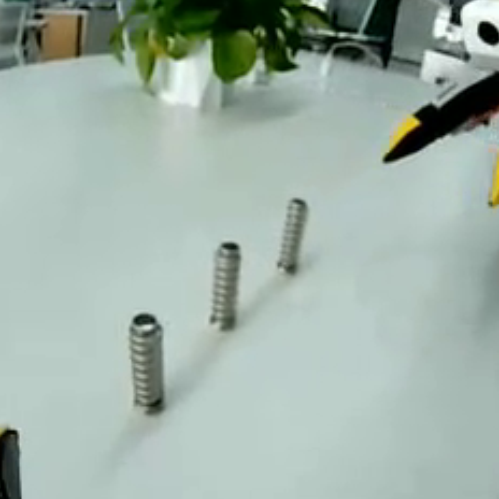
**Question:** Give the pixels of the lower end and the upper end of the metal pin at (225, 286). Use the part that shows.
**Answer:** (222, 330) and (229, 243)

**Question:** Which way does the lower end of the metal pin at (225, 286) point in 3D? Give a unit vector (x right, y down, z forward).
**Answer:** x=-0.10, y=0.84, z=0.53

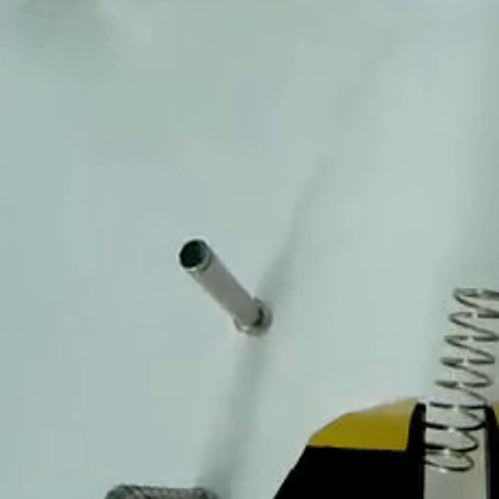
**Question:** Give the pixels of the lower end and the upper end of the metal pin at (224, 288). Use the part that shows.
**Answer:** (265, 330) and (184, 245)

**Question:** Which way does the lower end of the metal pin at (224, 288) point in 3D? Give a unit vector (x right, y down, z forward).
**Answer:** x=0.34, y=0.47, z=0.81

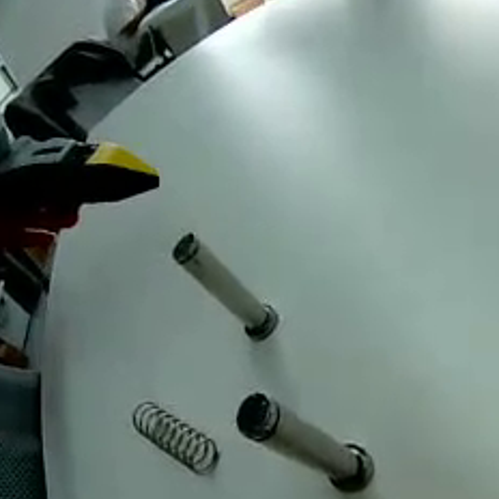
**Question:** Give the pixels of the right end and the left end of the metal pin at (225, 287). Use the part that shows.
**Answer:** (273, 331) and (178, 241)

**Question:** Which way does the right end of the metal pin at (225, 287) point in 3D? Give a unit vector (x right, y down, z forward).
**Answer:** x=0.54, y=0.59, z=0.61

